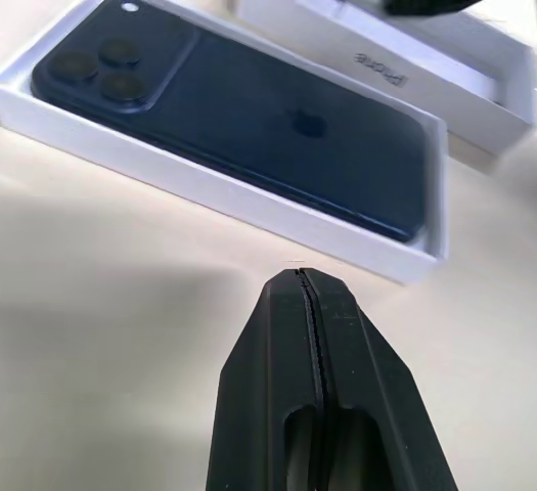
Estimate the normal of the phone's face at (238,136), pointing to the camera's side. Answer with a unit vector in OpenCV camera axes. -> [0.31, -0.49, -0.81]
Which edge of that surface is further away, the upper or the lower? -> the upper edge
